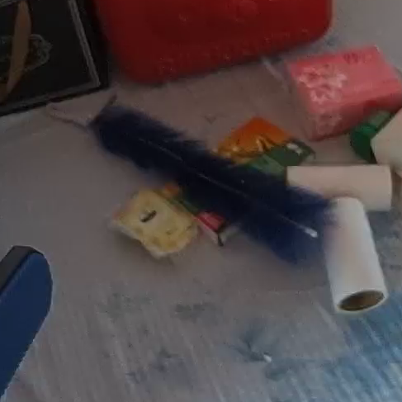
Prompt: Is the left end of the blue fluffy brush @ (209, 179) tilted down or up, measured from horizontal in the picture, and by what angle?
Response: 30 degrees up

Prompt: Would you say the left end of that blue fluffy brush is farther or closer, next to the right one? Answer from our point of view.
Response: Farther

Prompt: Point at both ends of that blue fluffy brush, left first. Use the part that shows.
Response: (97, 111) and (324, 242)

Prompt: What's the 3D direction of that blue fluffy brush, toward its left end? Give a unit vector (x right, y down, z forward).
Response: (-0.69, -0.43, 0.58)

